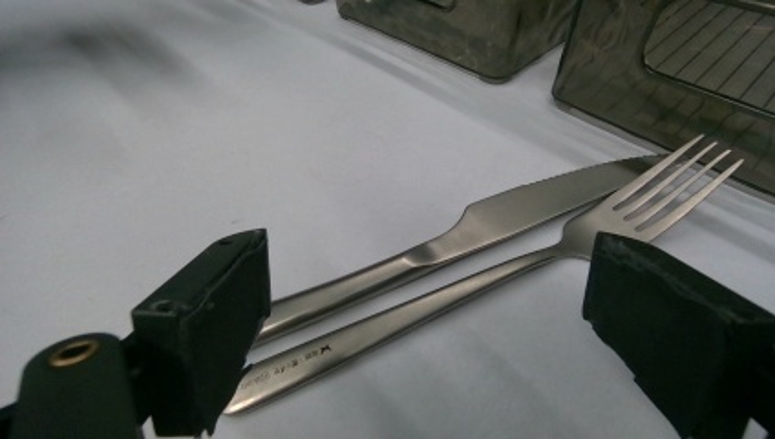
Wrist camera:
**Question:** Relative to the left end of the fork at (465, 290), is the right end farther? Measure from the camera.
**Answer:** yes

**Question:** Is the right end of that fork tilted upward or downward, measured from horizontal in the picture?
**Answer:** upward

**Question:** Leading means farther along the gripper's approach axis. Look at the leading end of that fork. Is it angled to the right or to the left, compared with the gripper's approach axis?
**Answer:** to the right

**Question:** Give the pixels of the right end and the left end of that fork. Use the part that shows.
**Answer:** (742, 161) and (222, 402)

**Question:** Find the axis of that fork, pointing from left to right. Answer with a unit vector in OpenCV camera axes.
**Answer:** [0.91, -0.37, 0.19]

